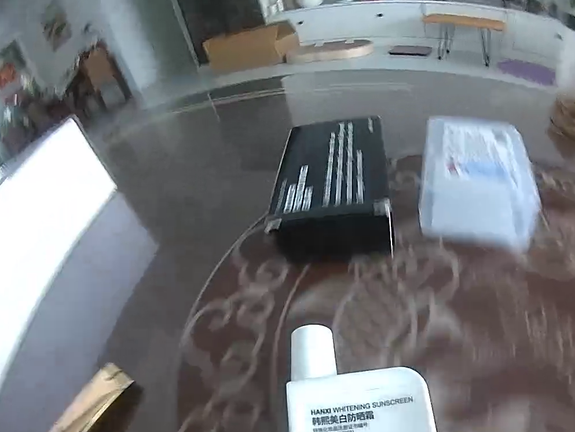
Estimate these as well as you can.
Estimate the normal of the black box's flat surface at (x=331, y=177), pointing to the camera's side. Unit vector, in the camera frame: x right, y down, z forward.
(-0.21, -0.74, -0.63)
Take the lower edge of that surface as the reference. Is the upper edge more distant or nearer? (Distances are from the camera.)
more distant
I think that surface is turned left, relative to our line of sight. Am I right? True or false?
true
